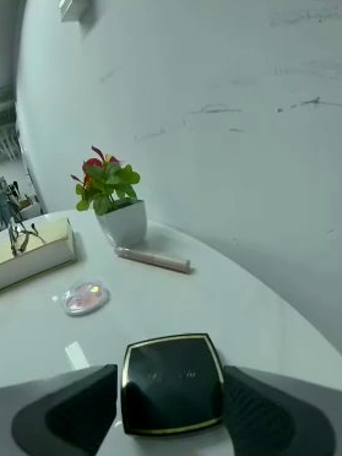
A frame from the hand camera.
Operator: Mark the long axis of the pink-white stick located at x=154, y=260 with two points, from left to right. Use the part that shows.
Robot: x=115, y=251 and x=192, y=268
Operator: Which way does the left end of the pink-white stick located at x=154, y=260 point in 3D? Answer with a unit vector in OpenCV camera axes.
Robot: x=-0.86, y=-0.10, z=0.50
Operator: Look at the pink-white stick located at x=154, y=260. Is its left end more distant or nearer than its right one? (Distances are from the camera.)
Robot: More distant
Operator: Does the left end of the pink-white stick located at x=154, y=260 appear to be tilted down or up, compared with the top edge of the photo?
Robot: Up
